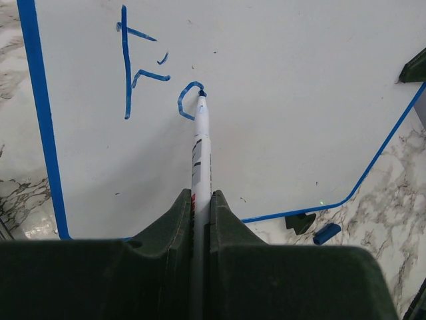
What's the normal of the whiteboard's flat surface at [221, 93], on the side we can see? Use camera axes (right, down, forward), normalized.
(0.37, 0.58, -0.73)
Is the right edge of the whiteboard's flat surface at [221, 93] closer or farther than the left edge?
Farther
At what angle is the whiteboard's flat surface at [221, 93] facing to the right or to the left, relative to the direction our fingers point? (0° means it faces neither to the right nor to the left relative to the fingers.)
To the right by 22 deg
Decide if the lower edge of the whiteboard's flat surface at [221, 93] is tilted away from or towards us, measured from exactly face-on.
Away from us
